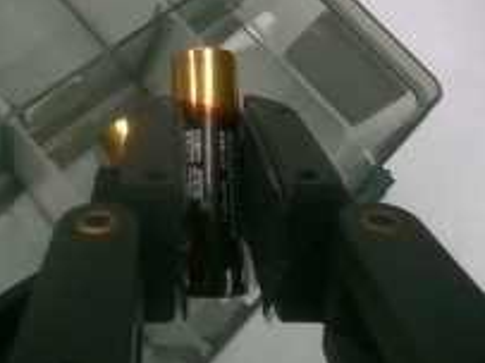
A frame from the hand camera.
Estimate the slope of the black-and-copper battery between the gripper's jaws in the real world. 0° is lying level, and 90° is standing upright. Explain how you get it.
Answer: Ends: upper x=204, y=48; lower x=218, y=295
Axis, lower to upper (right, down, forward): x=-0.05, y=-1.00, z=-0.03
Up: x=0.39, y=-0.25, z=-0.88
Result: 15 degrees.
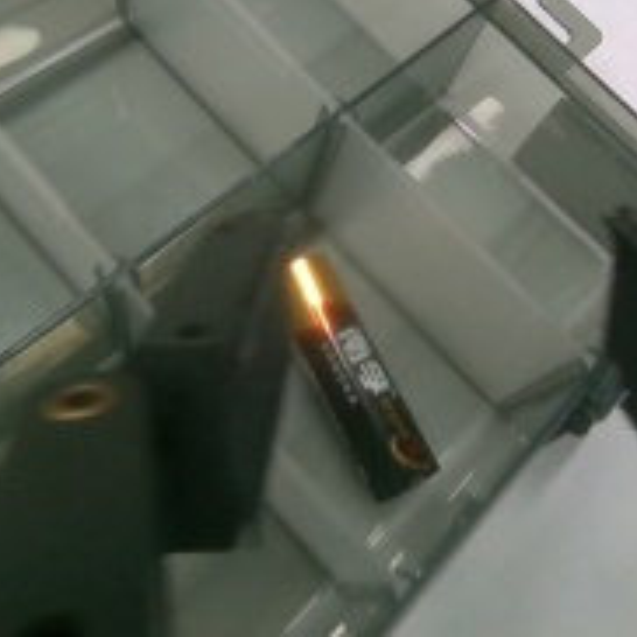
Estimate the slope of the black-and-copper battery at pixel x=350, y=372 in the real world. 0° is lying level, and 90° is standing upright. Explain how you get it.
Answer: Ends: upper x=293, y=262; lower x=410, y=487
Axis, lower to upper (right, down, forward): x=-0.46, y=-0.88, z=0.15
Up: x=0.18, y=-0.27, z=-0.94
Result: 1 degree.
